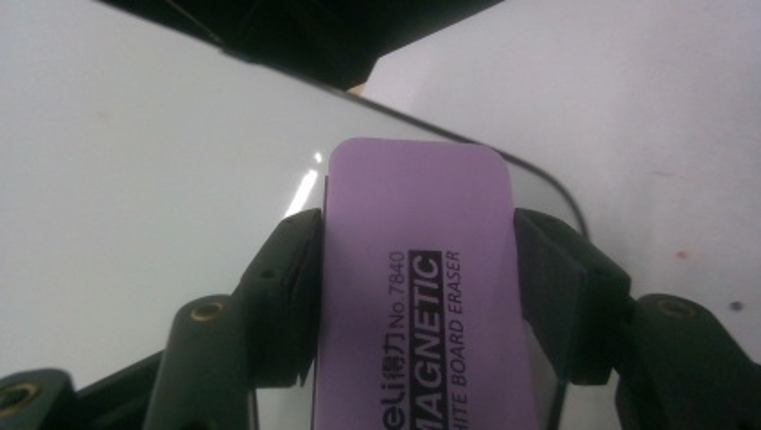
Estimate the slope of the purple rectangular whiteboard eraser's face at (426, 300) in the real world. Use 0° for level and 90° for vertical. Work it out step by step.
Normal (right, down, forward): [0.05, -0.33, -0.94]
Up: [-0.64, -0.51, -0.58]
Result: 47°.
